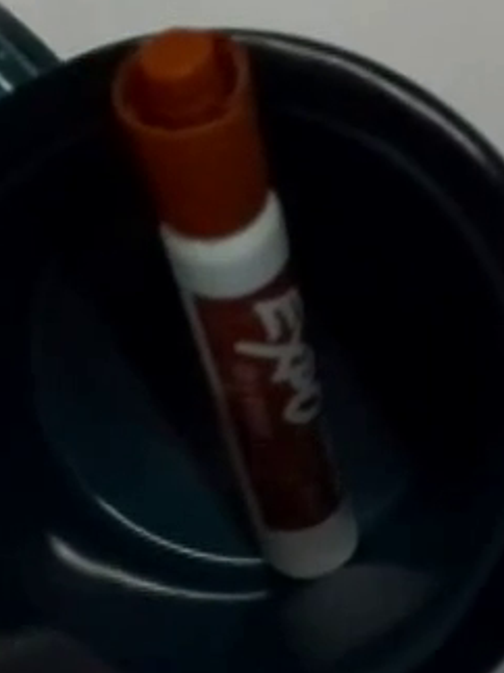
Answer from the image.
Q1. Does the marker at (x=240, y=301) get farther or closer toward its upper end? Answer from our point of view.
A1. closer

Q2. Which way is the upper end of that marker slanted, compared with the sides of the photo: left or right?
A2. left

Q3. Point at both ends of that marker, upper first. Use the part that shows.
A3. (x=165, y=32) and (x=316, y=576)

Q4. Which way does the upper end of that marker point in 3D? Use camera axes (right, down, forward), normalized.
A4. (-0.17, -0.63, -0.76)

